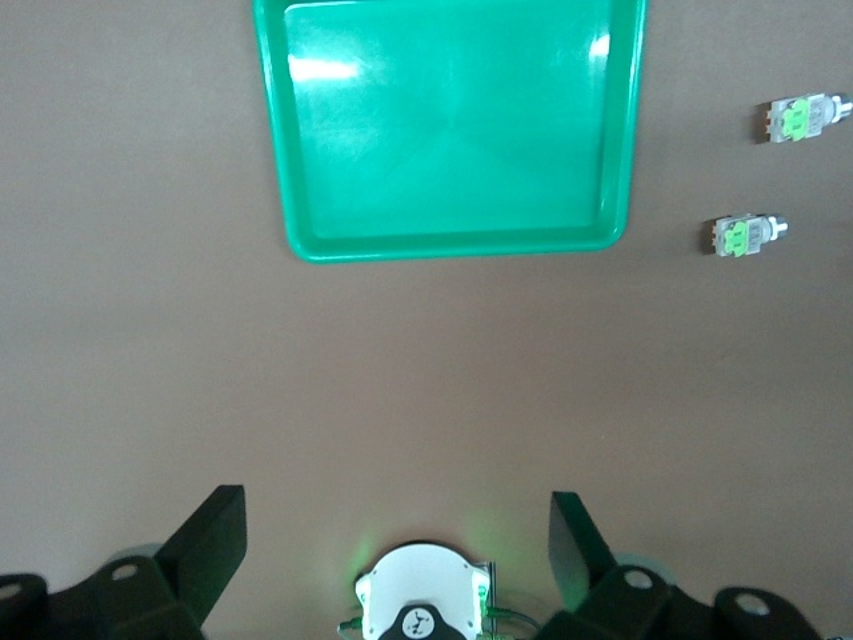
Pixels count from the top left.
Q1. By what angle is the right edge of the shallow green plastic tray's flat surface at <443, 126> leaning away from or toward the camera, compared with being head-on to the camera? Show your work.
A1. Normal (right, down, forward): [0.00, 0.39, -0.92]
Result: 2 degrees away

